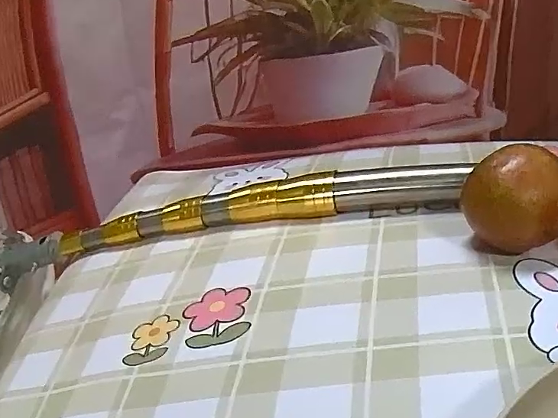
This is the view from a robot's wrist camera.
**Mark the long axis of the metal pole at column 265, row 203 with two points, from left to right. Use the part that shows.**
column 58, row 249 and column 481, row 184

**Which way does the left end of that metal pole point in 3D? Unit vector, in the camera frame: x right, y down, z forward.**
x=-0.94, y=0.09, z=0.32

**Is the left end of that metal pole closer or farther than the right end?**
Farther

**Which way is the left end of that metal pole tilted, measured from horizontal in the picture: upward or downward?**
Downward

